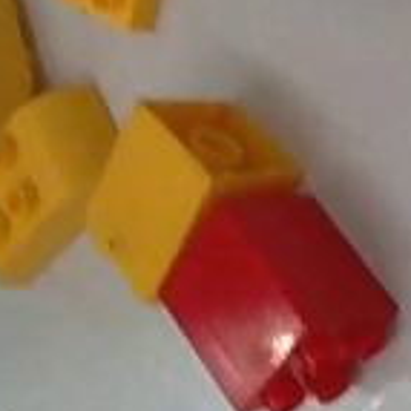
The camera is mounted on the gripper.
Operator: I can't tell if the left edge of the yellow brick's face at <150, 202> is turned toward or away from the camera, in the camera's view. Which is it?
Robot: away
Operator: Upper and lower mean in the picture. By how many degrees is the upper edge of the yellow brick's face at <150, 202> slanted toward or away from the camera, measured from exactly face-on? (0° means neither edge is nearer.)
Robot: toward by 4 deg
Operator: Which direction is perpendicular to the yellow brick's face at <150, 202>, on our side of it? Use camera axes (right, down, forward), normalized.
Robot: [-0.73, 0.05, -0.69]
